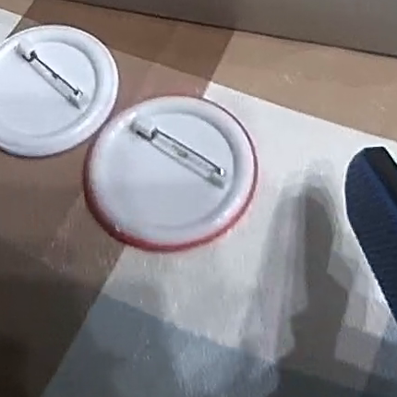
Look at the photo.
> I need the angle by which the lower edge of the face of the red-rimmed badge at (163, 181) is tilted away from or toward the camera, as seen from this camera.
Toward by 23 deg
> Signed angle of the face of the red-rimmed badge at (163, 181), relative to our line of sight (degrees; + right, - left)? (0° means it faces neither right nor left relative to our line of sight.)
-4
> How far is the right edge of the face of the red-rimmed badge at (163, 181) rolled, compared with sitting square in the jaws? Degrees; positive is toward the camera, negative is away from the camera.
5
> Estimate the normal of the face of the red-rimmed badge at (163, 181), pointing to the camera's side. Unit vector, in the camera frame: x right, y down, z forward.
x=-0.02, y=-0.36, z=-0.93
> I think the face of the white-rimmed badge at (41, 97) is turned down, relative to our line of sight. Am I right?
No
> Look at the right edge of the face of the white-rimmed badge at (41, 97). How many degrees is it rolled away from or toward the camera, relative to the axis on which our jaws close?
Toward by 7 deg
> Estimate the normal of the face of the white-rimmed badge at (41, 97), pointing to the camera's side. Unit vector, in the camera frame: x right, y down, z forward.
x=-0.05, y=-0.36, z=-0.93
